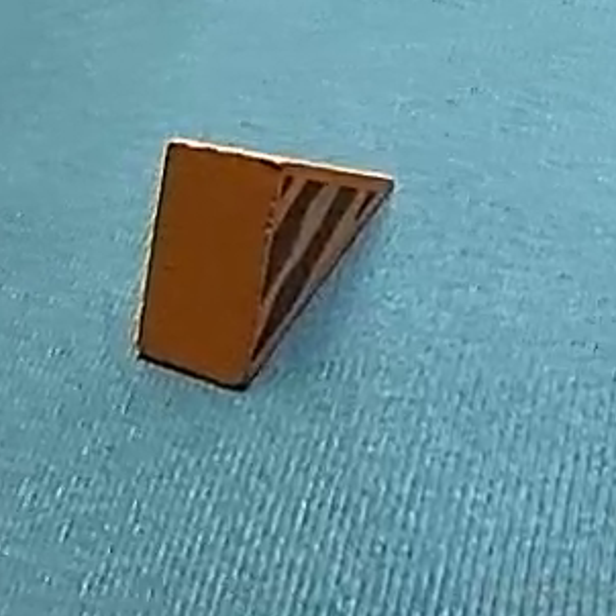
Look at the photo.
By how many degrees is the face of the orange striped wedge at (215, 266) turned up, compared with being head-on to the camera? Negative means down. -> 3
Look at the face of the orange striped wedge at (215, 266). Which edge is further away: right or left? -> Left.
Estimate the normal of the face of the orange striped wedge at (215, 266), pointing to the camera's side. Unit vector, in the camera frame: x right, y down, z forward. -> x=-0.55, y=0.00, z=-0.84
